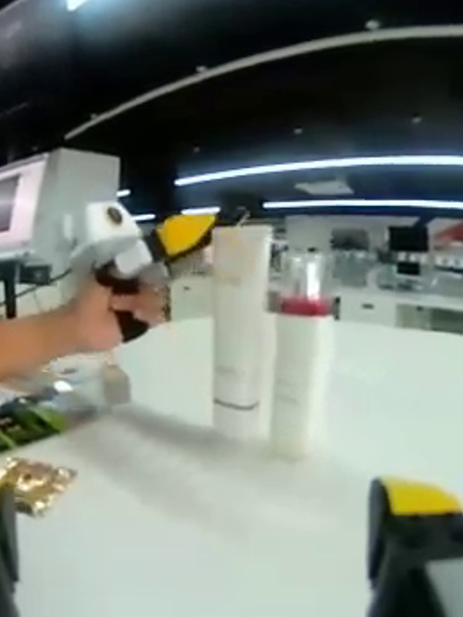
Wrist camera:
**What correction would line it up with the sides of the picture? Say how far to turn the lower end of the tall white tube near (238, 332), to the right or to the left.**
turn it 1° right

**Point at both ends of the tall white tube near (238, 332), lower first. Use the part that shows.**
(235, 438) and (239, 225)

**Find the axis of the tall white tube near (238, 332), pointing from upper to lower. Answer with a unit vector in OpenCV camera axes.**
(-0.02, 1.00, 0.06)

